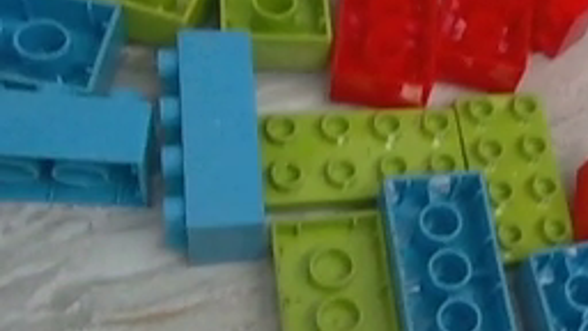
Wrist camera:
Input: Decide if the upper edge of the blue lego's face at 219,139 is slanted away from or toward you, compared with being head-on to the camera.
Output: away
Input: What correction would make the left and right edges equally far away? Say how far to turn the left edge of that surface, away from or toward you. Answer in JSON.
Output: {"turn": "none", "degrees": 0}
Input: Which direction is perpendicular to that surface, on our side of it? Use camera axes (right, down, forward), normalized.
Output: (0.05, -0.43, -0.90)
